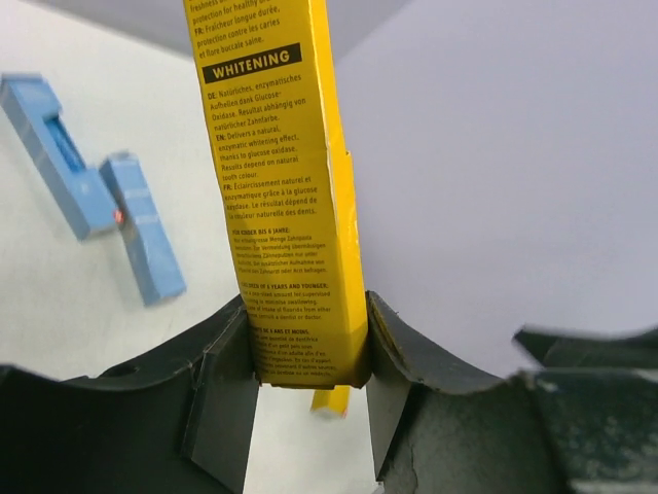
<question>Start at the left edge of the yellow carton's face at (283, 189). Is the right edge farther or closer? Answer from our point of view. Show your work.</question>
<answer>Normal (right, down, forward): [-0.27, 0.28, -0.92]
Result: closer</answer>
